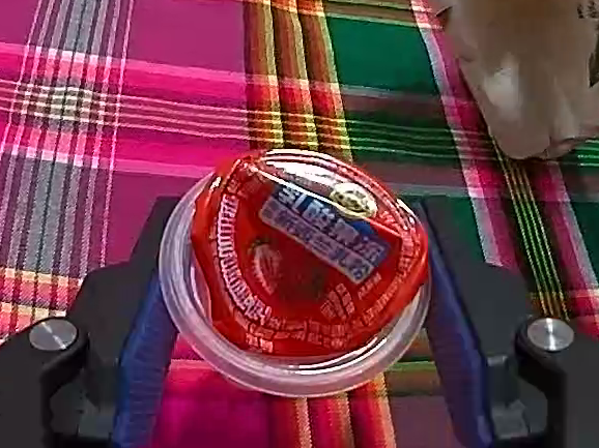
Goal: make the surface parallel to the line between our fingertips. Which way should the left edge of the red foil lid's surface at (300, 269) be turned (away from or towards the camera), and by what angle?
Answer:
0°
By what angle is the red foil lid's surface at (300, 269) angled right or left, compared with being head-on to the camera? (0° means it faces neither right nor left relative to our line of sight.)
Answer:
Right by 1°
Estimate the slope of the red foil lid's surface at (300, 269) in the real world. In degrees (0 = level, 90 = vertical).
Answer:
30°
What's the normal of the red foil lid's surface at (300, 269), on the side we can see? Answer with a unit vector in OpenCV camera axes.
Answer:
(0.01, -0.02, -1.00)
